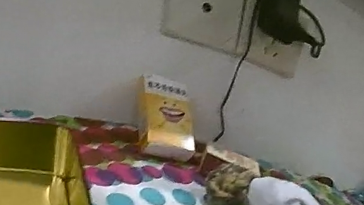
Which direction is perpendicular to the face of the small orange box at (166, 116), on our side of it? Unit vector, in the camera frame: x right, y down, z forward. (0.38, -0.52, -0.77)
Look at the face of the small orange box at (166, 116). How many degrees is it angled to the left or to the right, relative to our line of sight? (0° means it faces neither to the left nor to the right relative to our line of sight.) Right by 23 degrees
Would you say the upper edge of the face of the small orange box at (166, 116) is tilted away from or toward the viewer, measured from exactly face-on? Away
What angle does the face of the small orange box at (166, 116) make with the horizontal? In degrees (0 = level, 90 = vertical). 34 degrees
